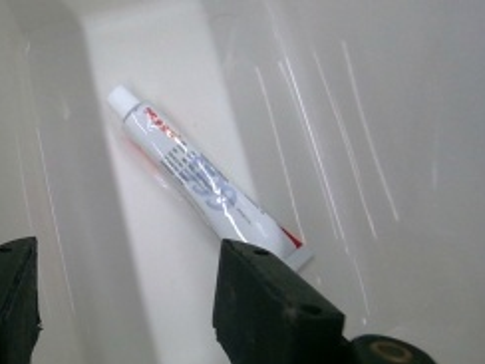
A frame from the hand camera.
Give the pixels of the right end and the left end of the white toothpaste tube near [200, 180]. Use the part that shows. [296, 270] and [108, 95]
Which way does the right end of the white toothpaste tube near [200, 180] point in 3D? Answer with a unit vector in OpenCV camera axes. (0.72, 0.69, 0.06)
